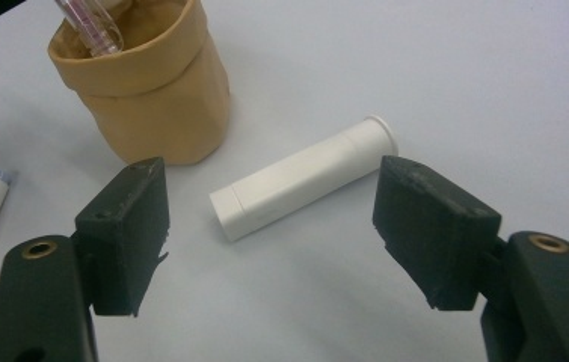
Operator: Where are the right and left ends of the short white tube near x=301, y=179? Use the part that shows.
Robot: x=393, y=135 and x=217, y=220
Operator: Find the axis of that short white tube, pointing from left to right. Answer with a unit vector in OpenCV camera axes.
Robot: (0.89, -0.43, 0.17)
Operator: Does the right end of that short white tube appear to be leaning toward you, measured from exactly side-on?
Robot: Nope.
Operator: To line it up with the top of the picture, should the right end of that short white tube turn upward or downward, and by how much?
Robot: Turn it 26° down.
